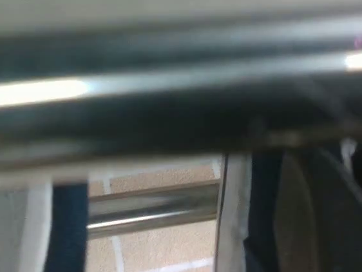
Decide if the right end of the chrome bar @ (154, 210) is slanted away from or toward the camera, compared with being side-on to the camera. Away from the camera.
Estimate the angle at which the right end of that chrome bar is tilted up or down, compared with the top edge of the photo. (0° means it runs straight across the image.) Up by 11 degrees.
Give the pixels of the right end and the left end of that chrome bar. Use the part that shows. (222, 197) and (86, 223)
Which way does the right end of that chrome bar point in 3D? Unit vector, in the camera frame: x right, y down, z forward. [0.90, -0.14, 0.40]
